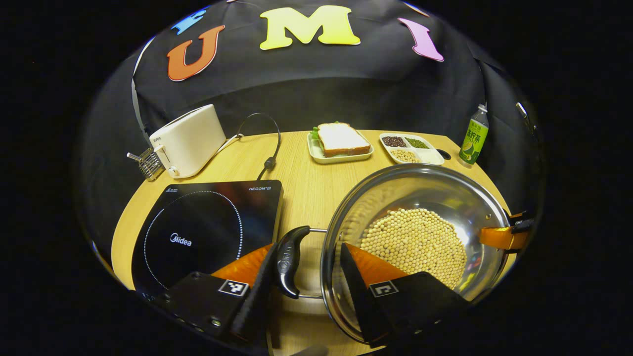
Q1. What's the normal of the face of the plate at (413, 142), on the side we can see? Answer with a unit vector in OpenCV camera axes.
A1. [-0.09, -0.76, -0.64]

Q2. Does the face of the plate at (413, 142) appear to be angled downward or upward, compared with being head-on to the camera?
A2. Up.

